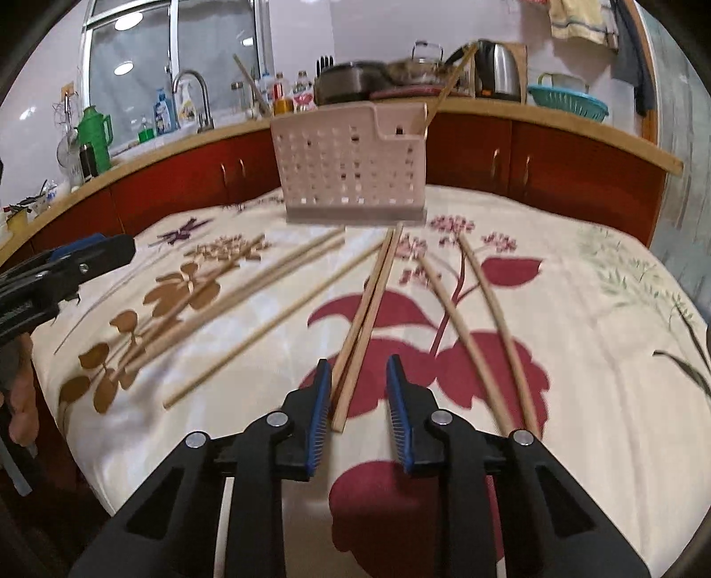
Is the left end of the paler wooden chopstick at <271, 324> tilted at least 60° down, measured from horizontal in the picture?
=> No
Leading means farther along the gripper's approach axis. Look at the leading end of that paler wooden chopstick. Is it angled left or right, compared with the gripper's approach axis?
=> Right
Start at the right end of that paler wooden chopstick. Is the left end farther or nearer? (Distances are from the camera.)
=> Nearer
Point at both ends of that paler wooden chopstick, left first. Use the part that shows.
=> <165, 408> and <382, 243>
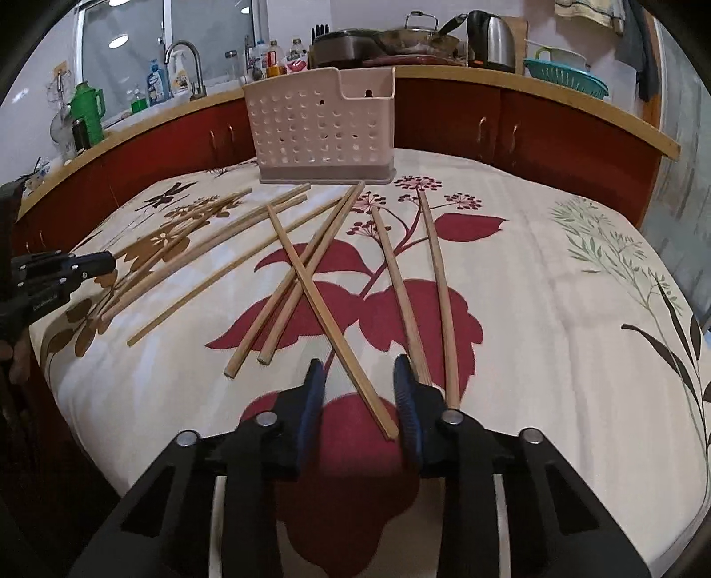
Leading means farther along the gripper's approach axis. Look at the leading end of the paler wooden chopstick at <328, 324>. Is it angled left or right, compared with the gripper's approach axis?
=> Left
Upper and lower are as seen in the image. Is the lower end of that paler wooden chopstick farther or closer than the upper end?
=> Closer
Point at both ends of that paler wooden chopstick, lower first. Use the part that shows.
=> <395, 439> and <267, 205>
